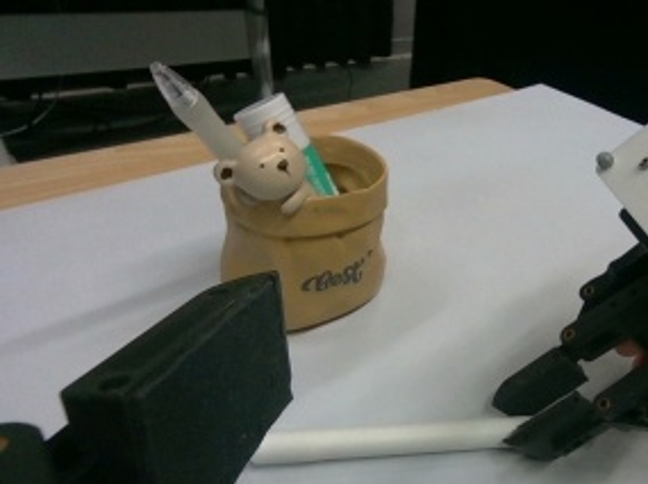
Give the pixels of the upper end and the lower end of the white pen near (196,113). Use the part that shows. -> (152,64) and (236,157)
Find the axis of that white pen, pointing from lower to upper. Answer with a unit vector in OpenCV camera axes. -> (-0.36, -0.45, -0.82)
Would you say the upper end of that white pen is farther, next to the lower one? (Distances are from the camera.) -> no
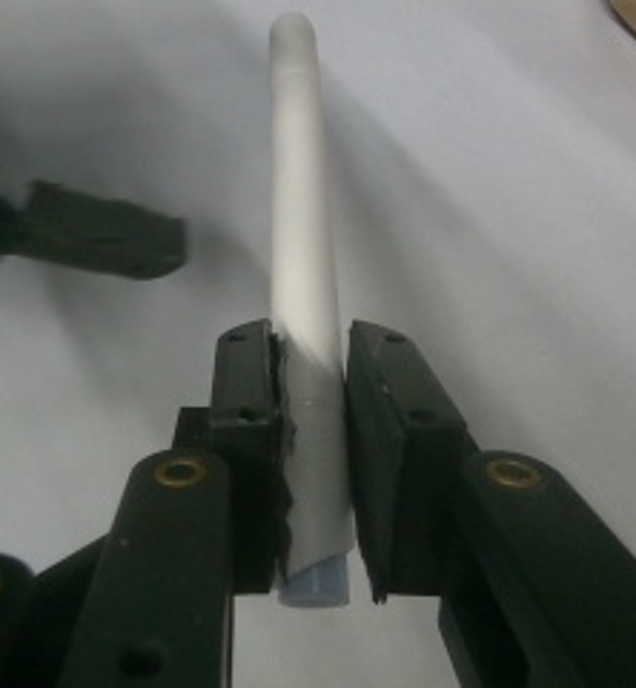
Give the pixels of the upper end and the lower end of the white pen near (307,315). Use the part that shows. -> (292,15) and (320,606)
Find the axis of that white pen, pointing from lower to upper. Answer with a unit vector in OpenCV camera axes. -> (-0.05, -0.87, 0.48)
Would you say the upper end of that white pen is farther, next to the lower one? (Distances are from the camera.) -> yes
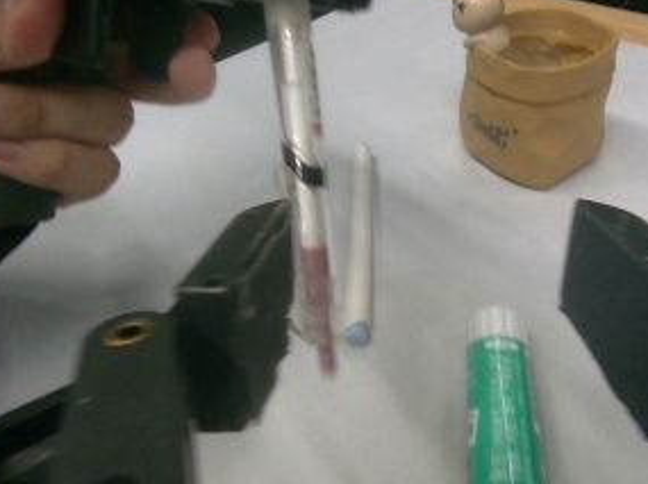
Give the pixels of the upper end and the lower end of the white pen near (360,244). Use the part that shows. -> (364,144) and (356,346)
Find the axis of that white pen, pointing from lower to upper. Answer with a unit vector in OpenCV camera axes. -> (0.08, -0.71, 0.70)
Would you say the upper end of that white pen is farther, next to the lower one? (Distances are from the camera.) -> yes
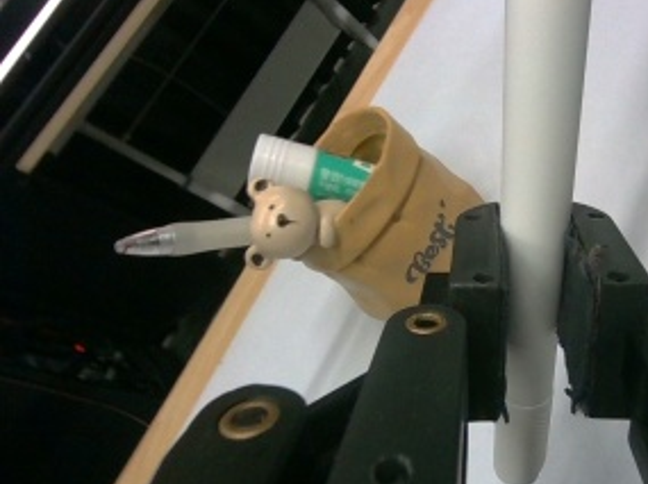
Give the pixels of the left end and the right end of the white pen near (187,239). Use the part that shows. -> (114,248) and (251,230)
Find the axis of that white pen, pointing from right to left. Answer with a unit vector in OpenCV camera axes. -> (-0.81, 0.14, -0.57)
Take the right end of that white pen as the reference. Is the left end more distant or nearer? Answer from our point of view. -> nearer
